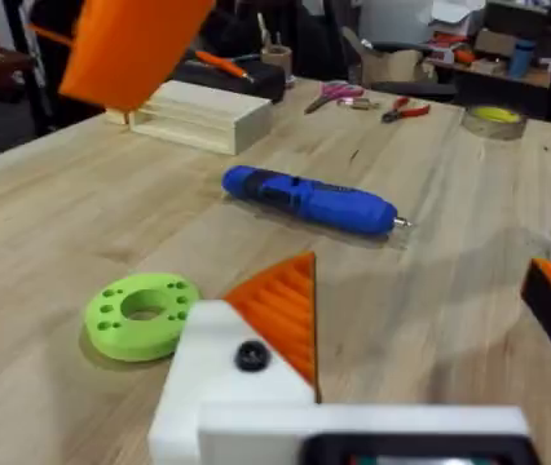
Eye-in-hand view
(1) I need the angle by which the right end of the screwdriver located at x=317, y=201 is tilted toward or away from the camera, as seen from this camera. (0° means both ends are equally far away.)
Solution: 22° toward the camera
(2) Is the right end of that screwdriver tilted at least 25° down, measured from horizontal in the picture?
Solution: no
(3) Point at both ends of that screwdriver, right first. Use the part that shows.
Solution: x=411, y=227 and x=223, y=176
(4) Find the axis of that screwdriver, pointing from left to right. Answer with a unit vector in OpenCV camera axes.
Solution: [0.87, 0.27, -0.42]
